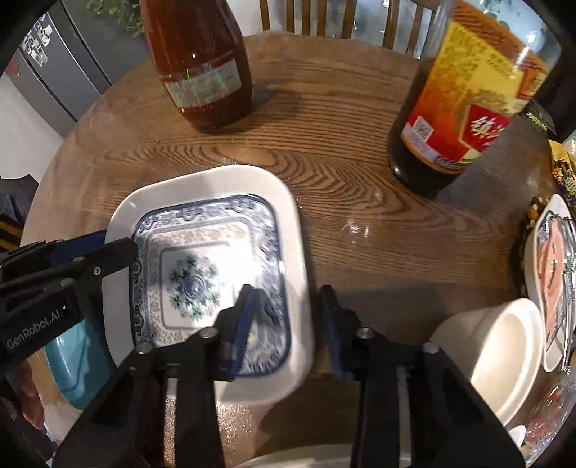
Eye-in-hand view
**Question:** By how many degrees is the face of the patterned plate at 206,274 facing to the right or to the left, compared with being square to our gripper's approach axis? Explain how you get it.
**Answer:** Normal (right, down, forward): (-0.08, -0.27, -0.96)
Fingers: (0.00, -0.25, 0.97)
Result: Left by 6°.

